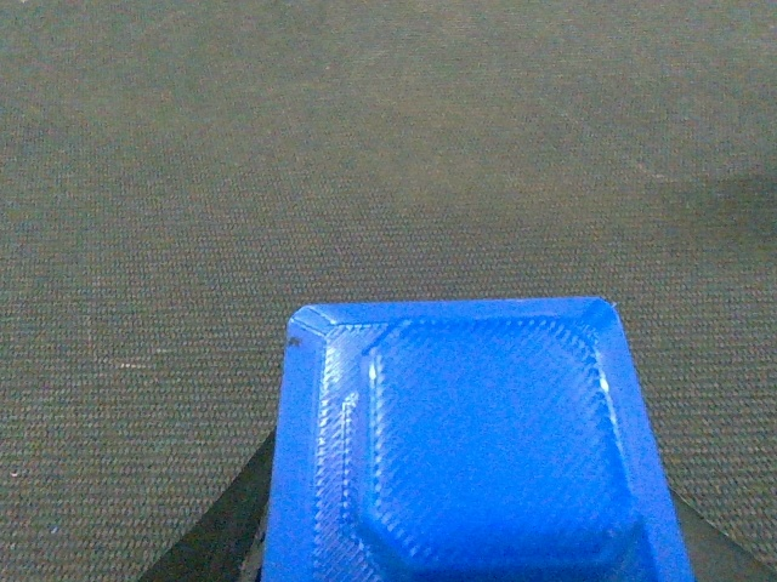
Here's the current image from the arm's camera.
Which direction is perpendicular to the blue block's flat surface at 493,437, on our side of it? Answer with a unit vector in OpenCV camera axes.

(0.01, -0.49, -0.87)

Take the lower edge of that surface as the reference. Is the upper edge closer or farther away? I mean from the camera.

Farther away

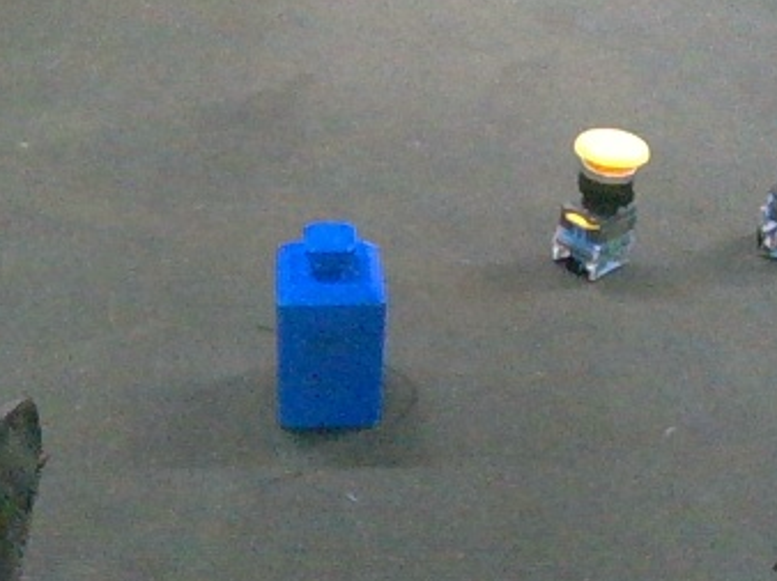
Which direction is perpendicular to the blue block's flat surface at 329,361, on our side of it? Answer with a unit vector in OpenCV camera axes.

(0.11, 0.56, -0.82)

